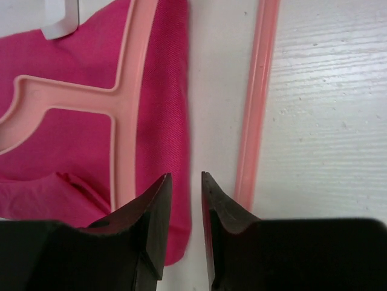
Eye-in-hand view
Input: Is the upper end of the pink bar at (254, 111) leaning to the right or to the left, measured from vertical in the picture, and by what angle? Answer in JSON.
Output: {"direction": "right", "degrees": 8}
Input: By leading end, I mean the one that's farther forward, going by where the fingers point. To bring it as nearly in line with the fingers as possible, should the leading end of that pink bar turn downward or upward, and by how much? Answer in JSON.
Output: {"turn": "down", "degrees": 44}
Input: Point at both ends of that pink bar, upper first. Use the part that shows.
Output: (268, 0) and (241, 208)
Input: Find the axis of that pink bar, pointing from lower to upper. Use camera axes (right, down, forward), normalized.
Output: [0.12, -0.99, -0.07]
